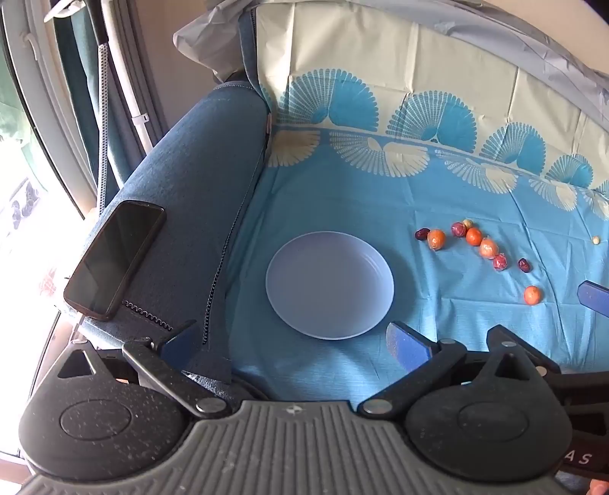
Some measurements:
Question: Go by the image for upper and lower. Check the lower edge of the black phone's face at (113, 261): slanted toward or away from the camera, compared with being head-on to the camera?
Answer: Toward

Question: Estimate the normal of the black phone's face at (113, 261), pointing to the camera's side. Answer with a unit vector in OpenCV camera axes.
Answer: [0.20, -0.59, -0.78]

